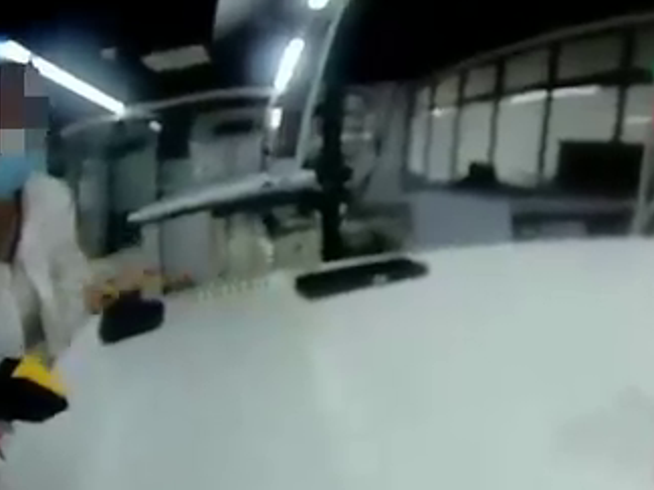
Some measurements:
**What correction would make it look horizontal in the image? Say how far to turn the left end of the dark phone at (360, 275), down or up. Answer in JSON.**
{"turn": "up", "degrees": 11}

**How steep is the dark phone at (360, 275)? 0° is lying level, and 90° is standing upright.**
2 degrees

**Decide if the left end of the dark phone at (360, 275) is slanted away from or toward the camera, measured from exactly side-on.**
Toward

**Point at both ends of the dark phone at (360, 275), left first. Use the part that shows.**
(296, 289) and (426, 263)

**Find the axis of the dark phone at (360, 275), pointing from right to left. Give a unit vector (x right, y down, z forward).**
(-0.96, 0.13, -0.23)

